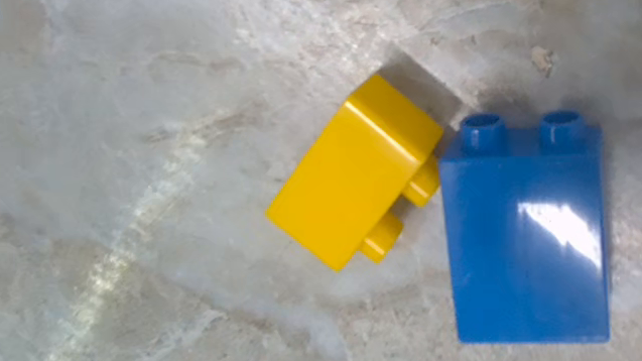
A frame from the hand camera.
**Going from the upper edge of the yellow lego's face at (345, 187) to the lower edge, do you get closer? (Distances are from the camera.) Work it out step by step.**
Normal (right, down, forward): (-0.39, 0.38, -0.84)
Result: nope

